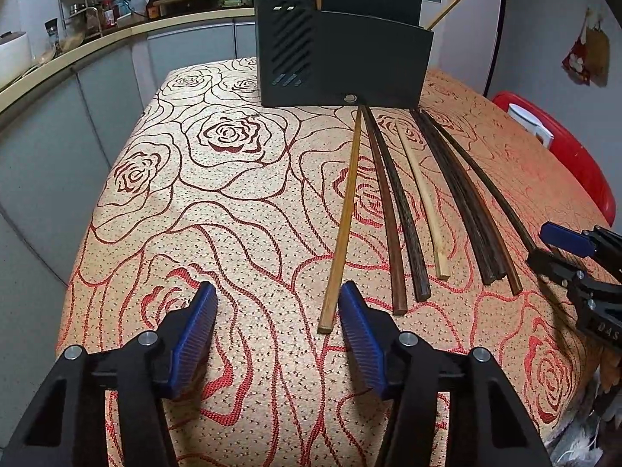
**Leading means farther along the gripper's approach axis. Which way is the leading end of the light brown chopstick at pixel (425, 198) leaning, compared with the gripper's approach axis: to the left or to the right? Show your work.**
Ends: upper (395, 119); lower (446, 279)
Axis, lower to upper (right, down, forward): (0.10, -0.75, 0.66)
Fingers: (-0.14, -0.31, 0.94)
Result: right

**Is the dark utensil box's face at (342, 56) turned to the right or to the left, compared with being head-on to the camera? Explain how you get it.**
Normal (right, down, forward): (0.20, 0.78, -0.60)
Result: right

